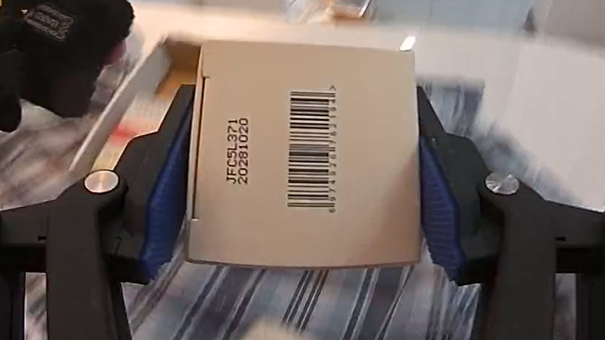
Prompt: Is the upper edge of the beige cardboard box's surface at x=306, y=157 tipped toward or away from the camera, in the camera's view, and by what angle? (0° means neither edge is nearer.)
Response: Away by 5°.

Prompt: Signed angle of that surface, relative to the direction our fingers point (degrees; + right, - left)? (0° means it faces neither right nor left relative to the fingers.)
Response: 3

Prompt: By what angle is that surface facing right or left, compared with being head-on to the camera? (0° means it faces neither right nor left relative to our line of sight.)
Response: Right by 4°.

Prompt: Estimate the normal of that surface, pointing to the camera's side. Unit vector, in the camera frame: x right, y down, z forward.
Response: [0.06, -0.06, -1.00]

